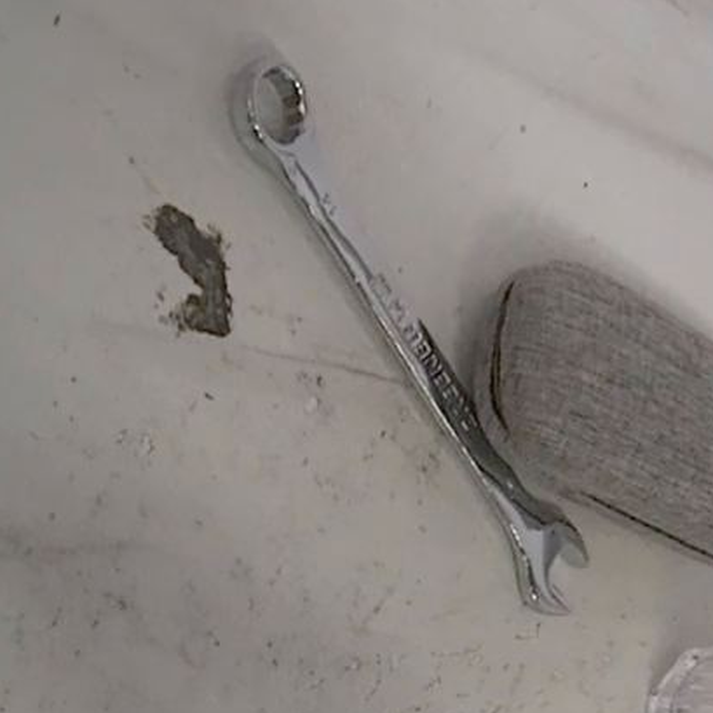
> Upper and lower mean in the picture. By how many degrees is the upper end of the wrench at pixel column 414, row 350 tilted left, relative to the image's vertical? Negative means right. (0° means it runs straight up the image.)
33
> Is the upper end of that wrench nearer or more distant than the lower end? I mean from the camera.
Nearer
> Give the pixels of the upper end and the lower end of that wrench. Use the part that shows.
column 237, row 77 and column 578, row 603
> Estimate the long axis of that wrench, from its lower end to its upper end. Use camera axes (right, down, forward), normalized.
x=-0.57, y=-0.76, z=-0.32
